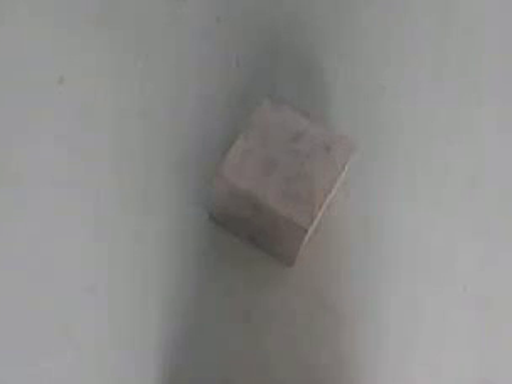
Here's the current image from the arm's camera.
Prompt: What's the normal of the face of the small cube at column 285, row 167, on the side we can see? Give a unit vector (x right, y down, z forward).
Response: [0.07, -0.39, -0.92]

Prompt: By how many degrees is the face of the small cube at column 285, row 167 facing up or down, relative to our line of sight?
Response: 25° up

